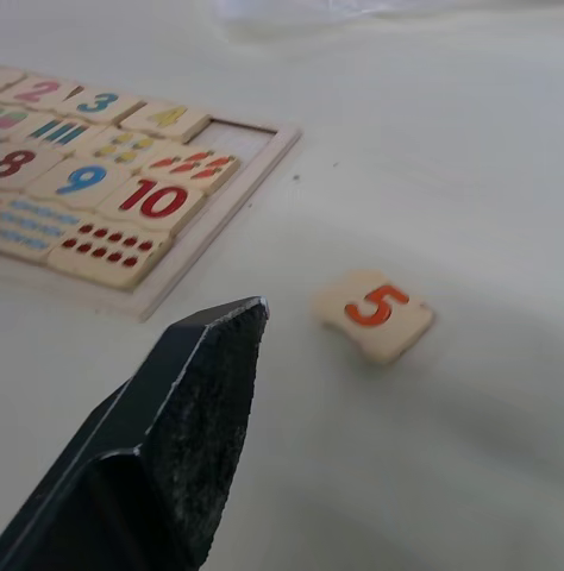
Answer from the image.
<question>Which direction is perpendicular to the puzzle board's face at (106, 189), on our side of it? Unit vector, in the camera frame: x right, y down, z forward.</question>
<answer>[-0.12, -0.65, -0.75]</answer>
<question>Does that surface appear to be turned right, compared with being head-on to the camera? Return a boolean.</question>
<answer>false</answer>
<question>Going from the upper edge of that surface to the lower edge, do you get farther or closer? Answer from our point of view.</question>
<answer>closer</answer>
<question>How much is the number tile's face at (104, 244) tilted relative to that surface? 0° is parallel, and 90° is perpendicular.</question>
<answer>1 degree</answer>
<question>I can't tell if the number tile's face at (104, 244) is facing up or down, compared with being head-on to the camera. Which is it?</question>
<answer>up</answer>
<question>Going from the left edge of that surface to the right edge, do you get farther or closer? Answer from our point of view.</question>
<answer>closer</answer>
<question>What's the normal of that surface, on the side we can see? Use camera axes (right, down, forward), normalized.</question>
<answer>[-0.14, -0.64, -0.75]</answer>
